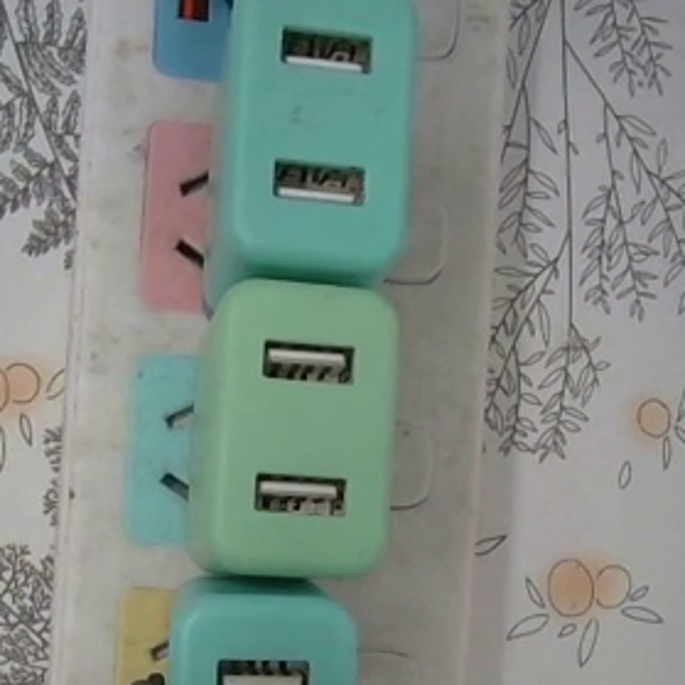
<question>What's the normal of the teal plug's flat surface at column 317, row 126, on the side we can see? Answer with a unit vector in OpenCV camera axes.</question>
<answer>(0.21, -0.20, -0.96)</answer>
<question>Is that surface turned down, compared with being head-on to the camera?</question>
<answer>no</answer>
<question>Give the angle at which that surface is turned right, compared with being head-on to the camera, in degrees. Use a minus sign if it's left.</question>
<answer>12</answer>
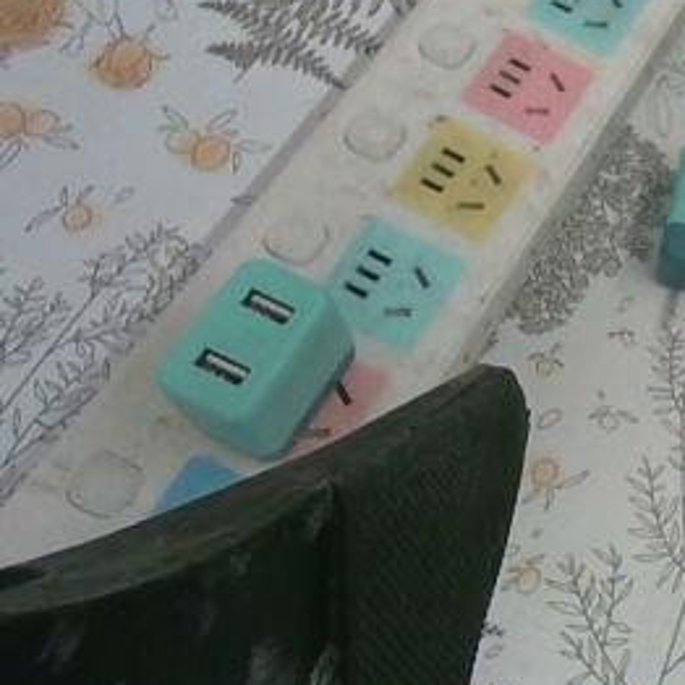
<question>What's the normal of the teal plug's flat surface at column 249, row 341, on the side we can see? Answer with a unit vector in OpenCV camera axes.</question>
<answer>(-0.14, -0.32, -0.94)</answer>
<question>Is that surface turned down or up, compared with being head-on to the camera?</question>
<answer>up</answer>
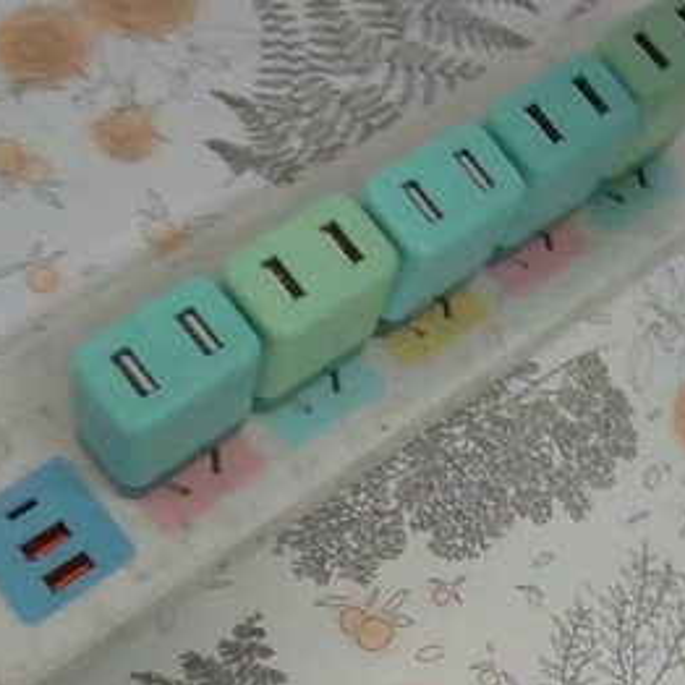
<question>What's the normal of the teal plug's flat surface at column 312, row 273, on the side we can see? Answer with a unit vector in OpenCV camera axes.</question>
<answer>(0.20, -0.47, -0.86)</answer>
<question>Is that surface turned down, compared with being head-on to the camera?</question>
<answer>no</answer>
